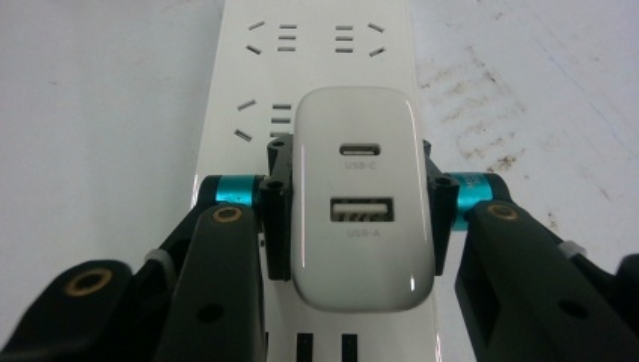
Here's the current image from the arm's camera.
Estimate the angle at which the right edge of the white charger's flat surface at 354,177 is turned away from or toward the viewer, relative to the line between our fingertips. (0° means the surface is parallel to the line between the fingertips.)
2° toward the viewer.

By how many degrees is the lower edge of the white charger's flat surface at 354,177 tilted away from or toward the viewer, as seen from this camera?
20° toward the viewer.

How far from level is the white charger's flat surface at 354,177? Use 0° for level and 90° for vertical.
2°.

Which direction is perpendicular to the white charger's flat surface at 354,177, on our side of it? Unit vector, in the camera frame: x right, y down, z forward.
x=-0.02, y=-0.34, z=-0.94

